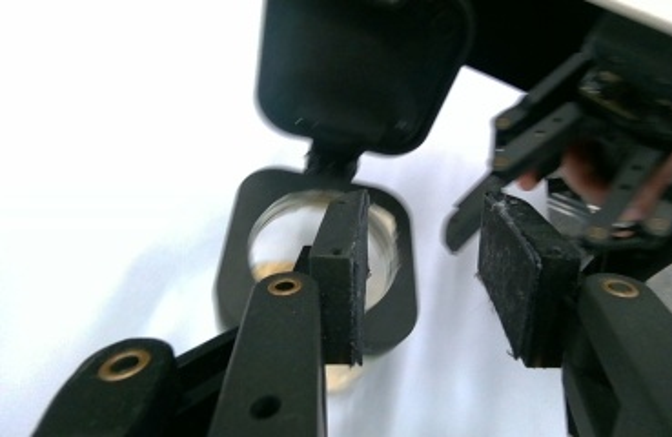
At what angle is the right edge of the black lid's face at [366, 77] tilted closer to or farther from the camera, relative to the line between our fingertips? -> 2° farther.
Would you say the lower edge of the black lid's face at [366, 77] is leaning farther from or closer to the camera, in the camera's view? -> Farther.
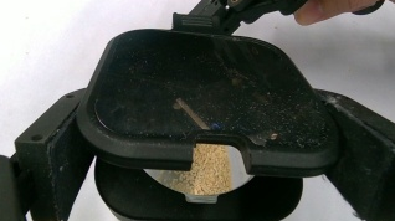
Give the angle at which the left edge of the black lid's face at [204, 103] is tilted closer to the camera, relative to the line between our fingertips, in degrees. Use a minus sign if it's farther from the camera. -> 5
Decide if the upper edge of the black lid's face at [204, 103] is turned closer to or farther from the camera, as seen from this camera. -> Farther.
